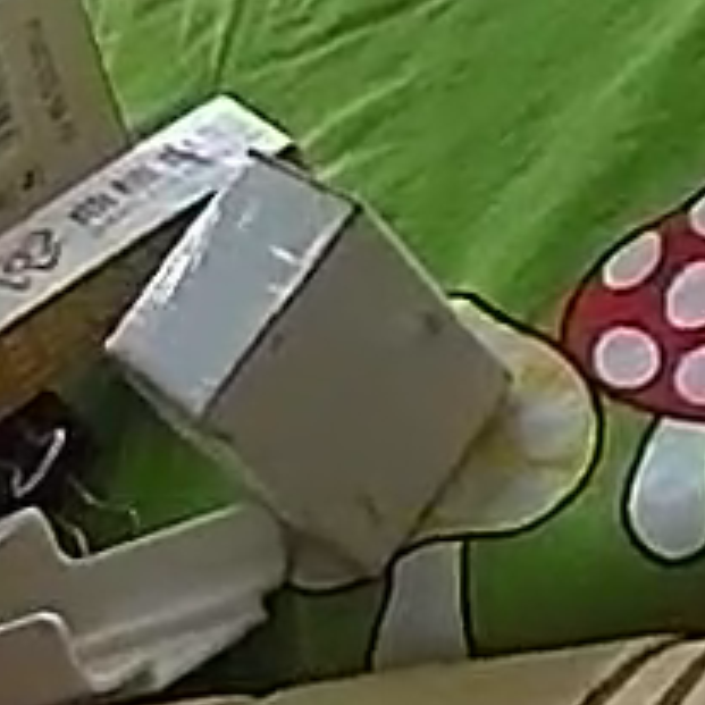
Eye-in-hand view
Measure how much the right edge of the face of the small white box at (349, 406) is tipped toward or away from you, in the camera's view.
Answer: 35 deg away from me
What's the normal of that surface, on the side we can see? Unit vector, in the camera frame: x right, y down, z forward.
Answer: [0.54, 0.28, -0.79]
